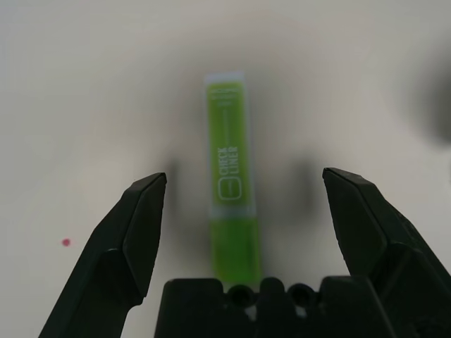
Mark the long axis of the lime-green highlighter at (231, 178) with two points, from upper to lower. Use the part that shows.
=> (224, 72) and (237, 285)
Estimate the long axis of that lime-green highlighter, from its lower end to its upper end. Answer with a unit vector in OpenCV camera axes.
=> [-0.06, -1.00, 0.07]
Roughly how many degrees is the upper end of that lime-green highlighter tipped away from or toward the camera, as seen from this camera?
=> away by 2 deg
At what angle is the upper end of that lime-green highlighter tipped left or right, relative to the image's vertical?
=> left by 3 deg
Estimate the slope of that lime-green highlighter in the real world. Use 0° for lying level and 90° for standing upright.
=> 0 deg
